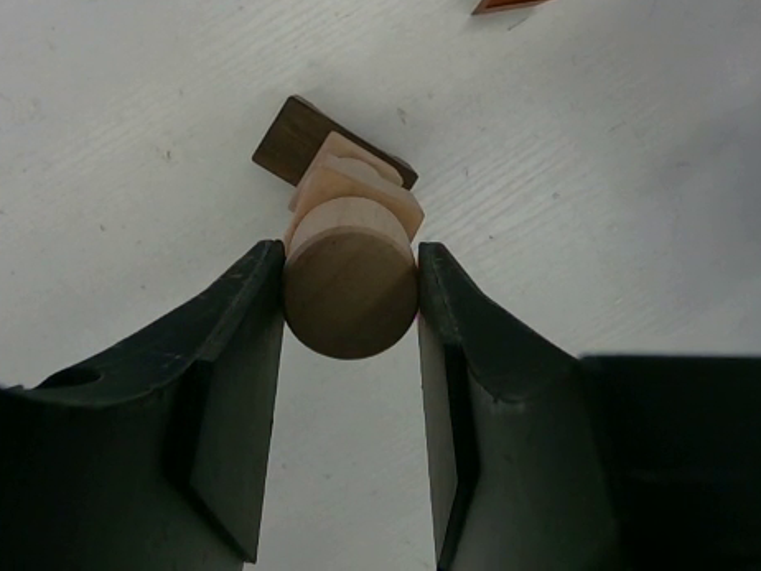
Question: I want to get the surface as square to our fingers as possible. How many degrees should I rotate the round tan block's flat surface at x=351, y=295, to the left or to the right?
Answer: turn it 2 degrees to the left

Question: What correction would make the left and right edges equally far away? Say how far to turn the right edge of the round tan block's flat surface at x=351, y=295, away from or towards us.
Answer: 0 degrees

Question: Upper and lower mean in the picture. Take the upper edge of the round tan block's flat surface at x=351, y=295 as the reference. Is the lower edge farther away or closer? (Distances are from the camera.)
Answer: farther away

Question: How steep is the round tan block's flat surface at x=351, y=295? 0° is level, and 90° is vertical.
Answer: 7 degrees

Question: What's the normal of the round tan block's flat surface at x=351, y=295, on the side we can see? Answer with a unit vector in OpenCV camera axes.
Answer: x=0.04, y=0.40, z=-0.92

